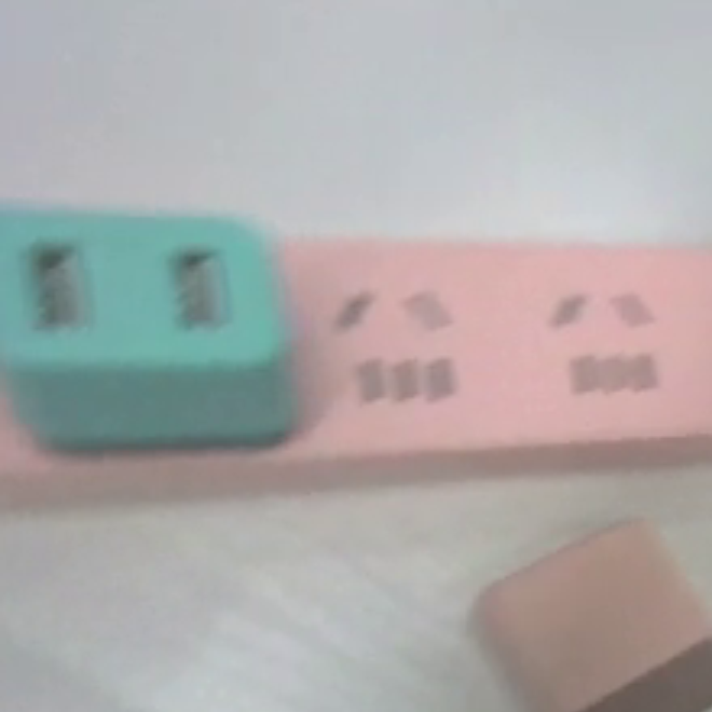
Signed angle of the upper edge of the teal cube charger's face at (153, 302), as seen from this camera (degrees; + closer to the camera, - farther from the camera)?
-22
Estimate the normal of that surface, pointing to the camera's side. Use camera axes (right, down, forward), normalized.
(0.06, -0.35, -0.94)
